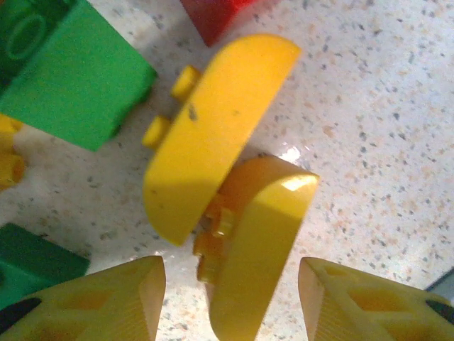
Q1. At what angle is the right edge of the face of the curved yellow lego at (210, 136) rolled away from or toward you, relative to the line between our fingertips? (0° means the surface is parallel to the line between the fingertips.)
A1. 16° away

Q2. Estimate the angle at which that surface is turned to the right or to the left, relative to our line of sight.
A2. 11° right

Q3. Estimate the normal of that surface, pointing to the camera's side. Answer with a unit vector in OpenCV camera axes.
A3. (0.25, 0.23, -0.94)

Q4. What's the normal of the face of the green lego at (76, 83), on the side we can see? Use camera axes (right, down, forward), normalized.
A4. (0.67, 0.54, -0.52)

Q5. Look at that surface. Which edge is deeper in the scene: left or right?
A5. right

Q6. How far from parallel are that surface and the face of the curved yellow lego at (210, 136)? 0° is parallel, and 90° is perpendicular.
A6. 39°

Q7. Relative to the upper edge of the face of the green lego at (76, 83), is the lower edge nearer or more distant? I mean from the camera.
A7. more distant

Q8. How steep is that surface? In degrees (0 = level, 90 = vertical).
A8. 41°

